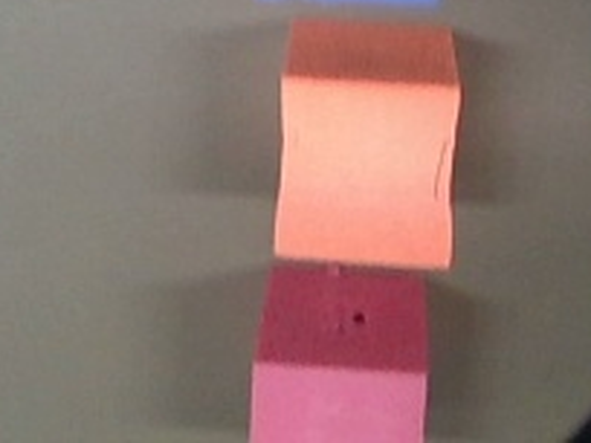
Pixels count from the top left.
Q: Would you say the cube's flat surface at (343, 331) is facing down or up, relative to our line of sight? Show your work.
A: Normal (right, down, forward): x=0.03, y=-0.86, z=-0.52
Result: Up
